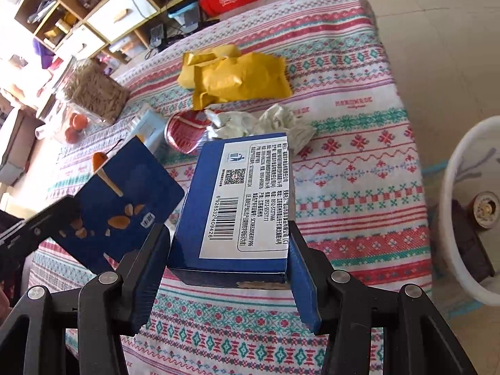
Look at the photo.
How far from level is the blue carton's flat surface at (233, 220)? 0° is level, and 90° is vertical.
19°
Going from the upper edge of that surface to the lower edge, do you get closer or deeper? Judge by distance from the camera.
closer
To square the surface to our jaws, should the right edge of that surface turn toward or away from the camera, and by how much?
turn it away from the camera by 14°
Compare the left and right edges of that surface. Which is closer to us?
right
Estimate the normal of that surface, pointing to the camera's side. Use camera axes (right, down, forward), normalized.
x=-0.16, y=-0.55, z=-0.82
